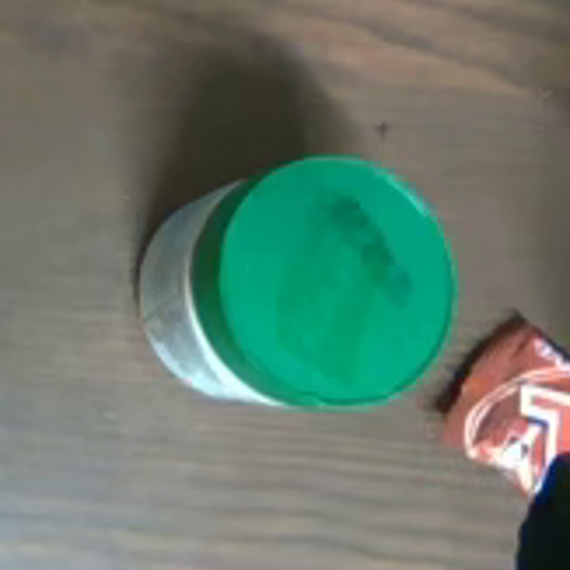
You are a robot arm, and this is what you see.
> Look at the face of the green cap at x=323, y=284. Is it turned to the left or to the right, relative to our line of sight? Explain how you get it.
Normal (right, down, forward): x=0.38, y=-0.04, z=-0.92
Result: To the right
